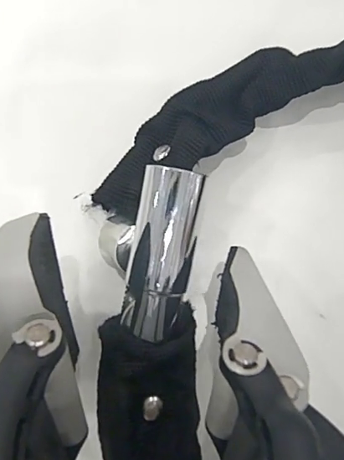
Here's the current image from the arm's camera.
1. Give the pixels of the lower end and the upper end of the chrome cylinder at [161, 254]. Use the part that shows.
[147, 341] and [176, 167]
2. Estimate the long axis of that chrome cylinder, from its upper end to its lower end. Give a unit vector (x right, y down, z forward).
[-0.16, 0.98, -0.11]
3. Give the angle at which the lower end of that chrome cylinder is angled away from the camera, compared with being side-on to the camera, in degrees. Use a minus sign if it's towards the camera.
-3
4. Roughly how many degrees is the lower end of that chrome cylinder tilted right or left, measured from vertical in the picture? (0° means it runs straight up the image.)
Left by 9°
